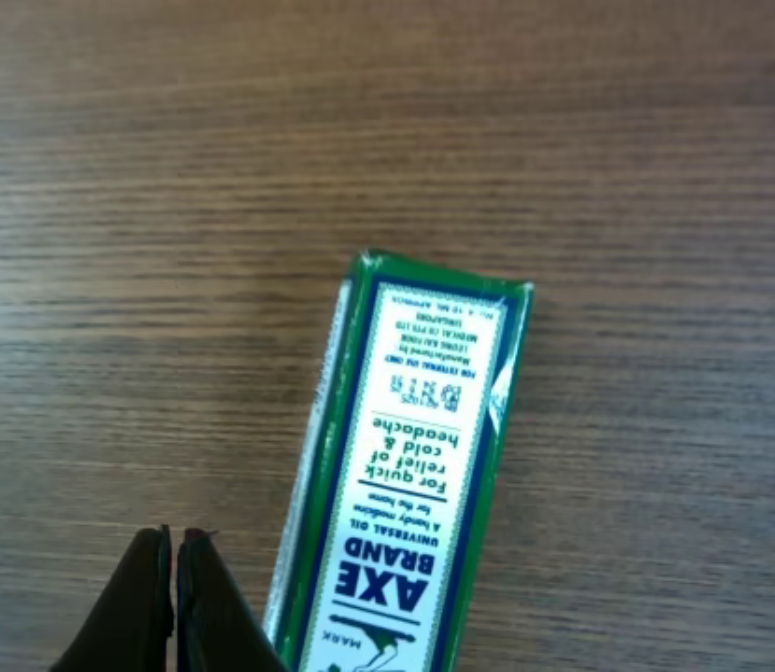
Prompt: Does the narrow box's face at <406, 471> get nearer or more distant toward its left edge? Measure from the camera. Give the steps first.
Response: Normal (right, down, forward): [0.16, 0.01, -0.99]
Result: nearer

